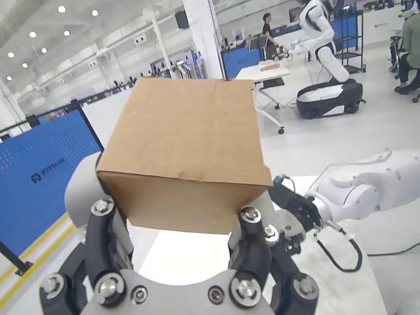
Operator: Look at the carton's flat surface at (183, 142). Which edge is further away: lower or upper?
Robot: The upper edge.
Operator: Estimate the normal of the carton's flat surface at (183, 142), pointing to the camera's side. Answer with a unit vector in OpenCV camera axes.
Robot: x=0.13, y=-0.61, z=-0.78
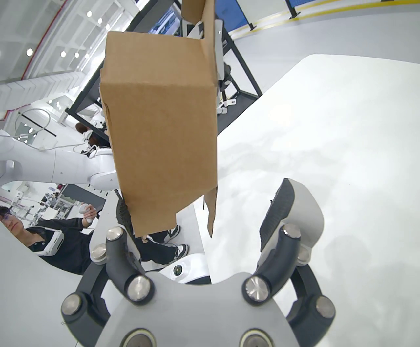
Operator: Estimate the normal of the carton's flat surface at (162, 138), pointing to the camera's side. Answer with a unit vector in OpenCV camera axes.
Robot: x=0.35, y=0.33, z=-0.88
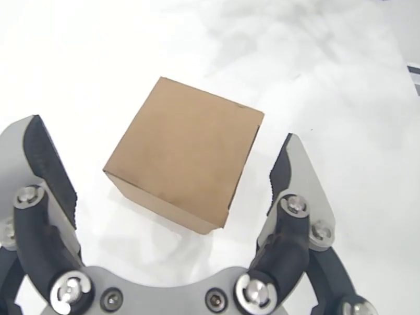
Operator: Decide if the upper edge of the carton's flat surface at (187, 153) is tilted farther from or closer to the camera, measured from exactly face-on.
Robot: Farther from the camera.
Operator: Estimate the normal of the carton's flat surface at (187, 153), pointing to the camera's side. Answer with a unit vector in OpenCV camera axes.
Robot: x=0.10, y=-0.31, z=-0.94
